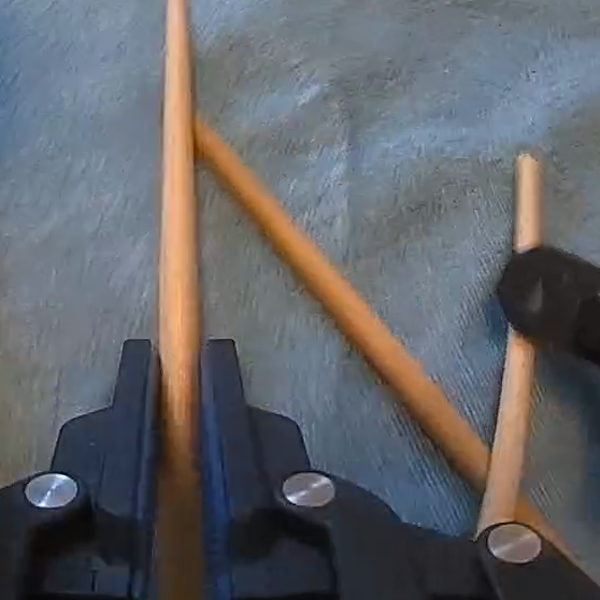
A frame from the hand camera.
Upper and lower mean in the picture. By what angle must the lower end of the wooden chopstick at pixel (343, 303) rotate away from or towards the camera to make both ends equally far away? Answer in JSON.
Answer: {"turn": "away", "degrees": 1}
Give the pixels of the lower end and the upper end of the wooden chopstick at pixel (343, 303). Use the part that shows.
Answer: (491, 482) and (189, 125)
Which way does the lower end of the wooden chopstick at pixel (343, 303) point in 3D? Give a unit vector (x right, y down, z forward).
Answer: x=0.64, y=0.76, z=-0.06
